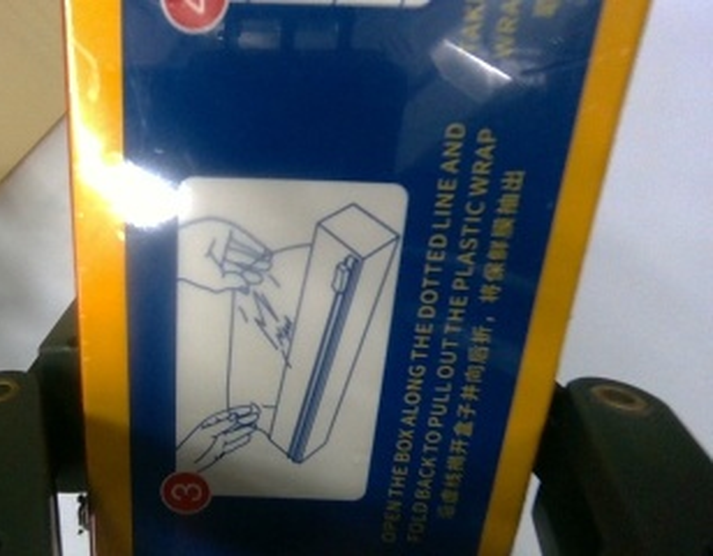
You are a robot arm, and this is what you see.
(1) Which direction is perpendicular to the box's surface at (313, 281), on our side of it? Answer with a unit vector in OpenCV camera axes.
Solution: x=0.22, y=0.28, z=-0.93
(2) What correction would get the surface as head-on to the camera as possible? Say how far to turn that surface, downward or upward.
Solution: turn it up by 17 deg
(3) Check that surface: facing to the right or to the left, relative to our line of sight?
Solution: right
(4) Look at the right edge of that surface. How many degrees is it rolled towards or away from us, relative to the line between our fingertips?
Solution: towards by 2 deg
